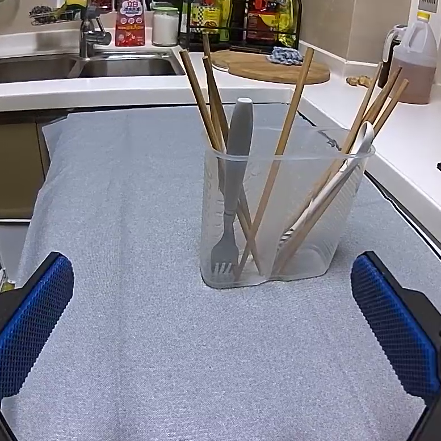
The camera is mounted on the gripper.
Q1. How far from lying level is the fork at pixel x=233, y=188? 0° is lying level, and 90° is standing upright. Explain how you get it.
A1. Ends: upper x=244, y=98; lower x=221, y=277
Axis, lower to upper (right, down, forward): (0.08, -0.75, -0.66)
Up: (0.08, -0.78, -0.62)
Result: 87°

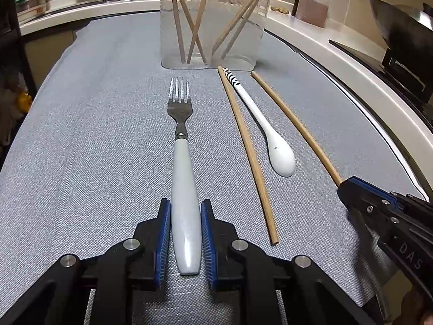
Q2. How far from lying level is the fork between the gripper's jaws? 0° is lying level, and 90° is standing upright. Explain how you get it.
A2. Ends: upper x=179, y=78; lower x=188, y=274
Axis, lower to upper (right, down, forward): (-0.15, -0.72, 0.68)
Up: (0.16, -0.64, -0.75)
Result: 4°

